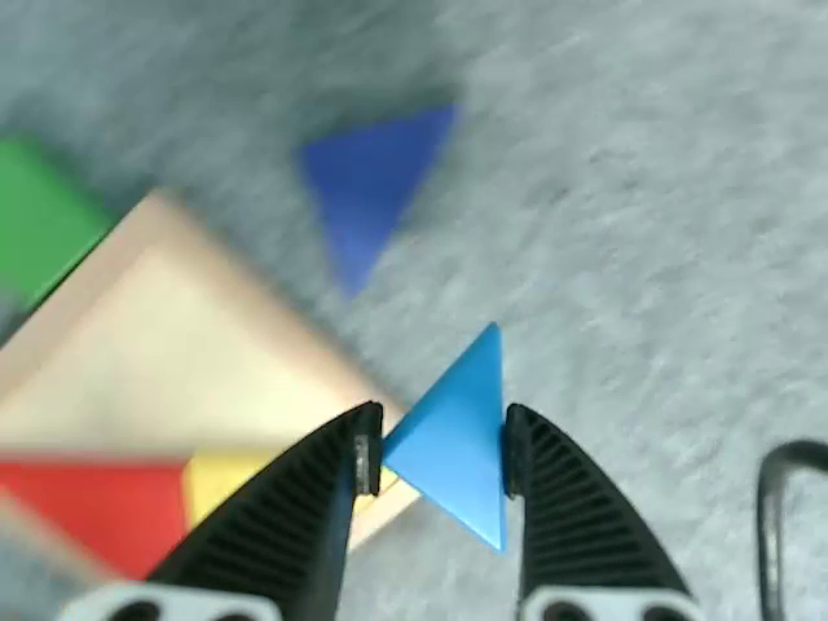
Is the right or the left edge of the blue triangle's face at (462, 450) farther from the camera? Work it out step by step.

Normal (right, down, forward): [0.08, -0.10, -0.99]
Result: the right edge

